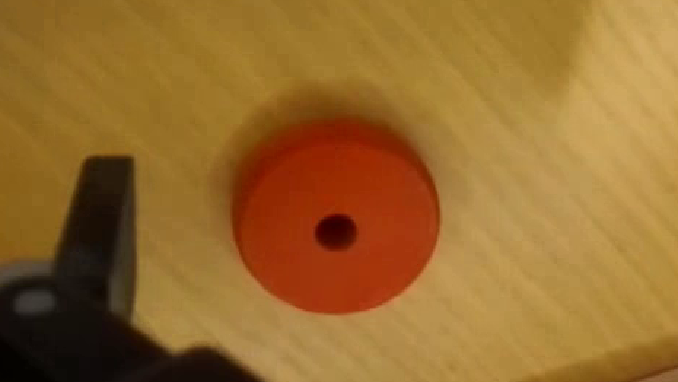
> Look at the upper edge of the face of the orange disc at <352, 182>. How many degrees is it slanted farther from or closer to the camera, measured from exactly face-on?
25 degrees closer.
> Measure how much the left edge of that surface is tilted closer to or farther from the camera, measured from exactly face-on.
6 degrees closer.
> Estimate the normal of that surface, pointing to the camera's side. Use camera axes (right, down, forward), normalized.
(0.08, 0.43, -0.90)
